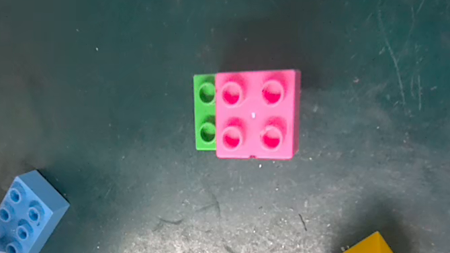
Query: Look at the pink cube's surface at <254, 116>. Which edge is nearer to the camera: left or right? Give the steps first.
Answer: Normal (right, down, forward): (-0.22, 0.08, -0.97)
Result: right
